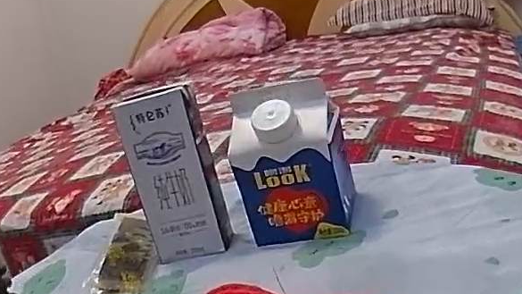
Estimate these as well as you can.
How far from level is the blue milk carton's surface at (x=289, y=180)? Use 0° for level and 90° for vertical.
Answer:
86°
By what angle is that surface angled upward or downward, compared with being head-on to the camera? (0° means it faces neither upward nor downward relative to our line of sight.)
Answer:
down by 24°
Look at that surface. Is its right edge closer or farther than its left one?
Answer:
closer
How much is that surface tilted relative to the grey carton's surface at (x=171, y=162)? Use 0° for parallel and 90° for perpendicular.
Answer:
8°
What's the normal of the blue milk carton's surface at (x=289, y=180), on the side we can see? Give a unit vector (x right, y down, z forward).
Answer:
[-0.20, 0.36, -0.91]
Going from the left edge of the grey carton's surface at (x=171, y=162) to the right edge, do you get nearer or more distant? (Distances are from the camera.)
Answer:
nearer
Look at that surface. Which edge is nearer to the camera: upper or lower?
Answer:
upper
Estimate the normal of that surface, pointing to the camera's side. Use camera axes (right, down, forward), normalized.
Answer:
[-0.12, 0.25, -0.96]
